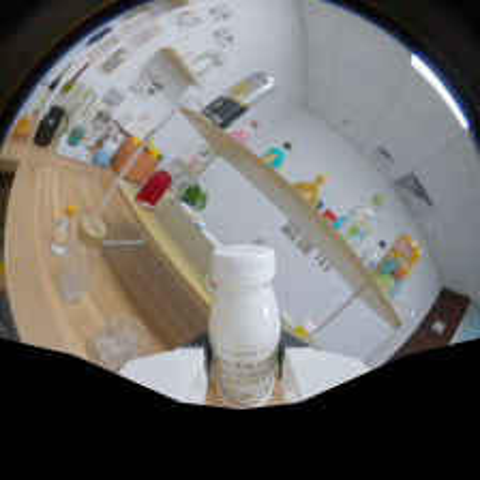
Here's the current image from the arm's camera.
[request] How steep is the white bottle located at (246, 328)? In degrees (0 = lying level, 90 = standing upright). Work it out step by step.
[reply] Ends: upper (245, 245); lower (247, 408)
Axis, lower to upper (right, down, forward): [-0.03, -1.00, -0.06]
Up: [0.70, -0.69, -0.16]
Result: 43 degrees
